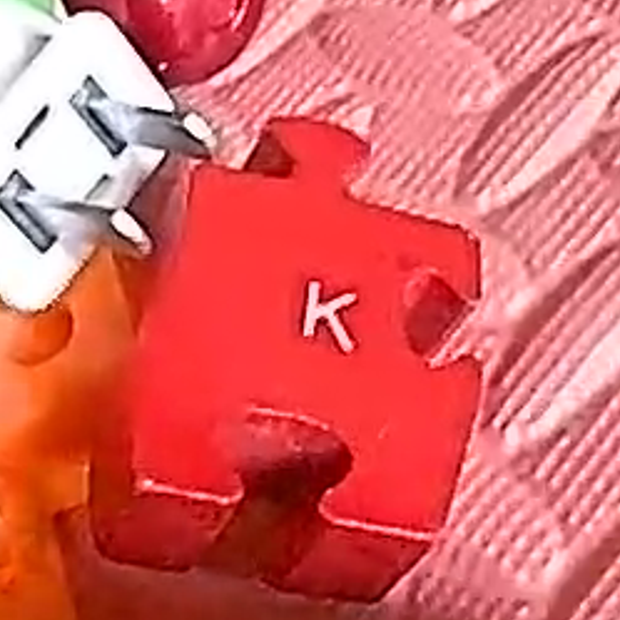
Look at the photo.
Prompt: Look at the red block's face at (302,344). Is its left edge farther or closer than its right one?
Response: Closer.

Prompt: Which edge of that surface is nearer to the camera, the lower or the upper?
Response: The lower edge.

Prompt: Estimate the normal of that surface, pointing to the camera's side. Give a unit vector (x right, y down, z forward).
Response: [0.30, -0.53, -0.79]

